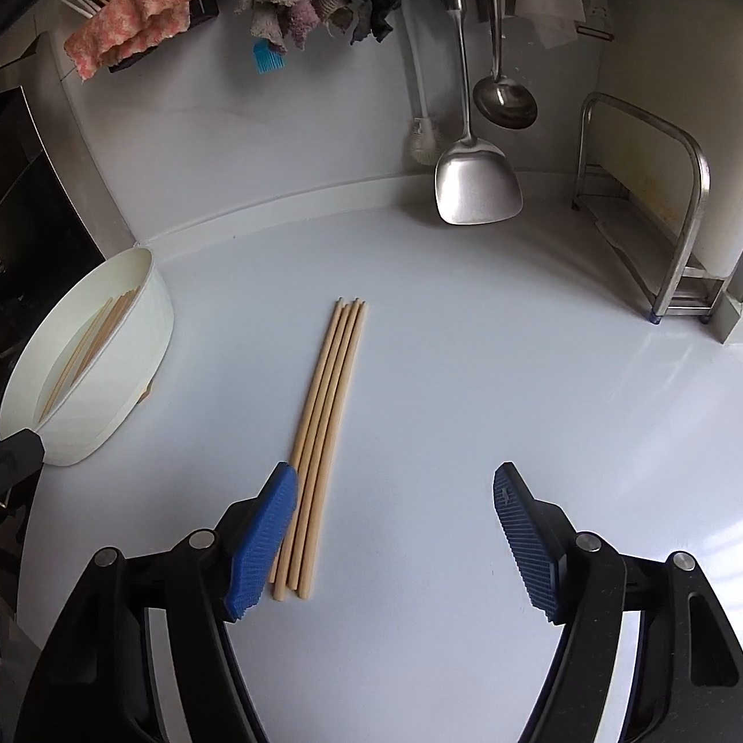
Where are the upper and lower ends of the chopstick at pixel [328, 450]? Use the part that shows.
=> [363, 301] and [301, 598]
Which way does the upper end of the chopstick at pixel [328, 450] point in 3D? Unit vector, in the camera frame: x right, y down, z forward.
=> (0.14, -0.79, 0.59)
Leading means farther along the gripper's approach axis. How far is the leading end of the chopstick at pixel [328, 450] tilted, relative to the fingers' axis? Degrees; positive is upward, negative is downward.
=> 41
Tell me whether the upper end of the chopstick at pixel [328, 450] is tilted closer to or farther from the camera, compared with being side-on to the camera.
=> farther
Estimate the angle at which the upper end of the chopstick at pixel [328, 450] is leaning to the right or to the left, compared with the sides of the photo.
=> 12 degrees right
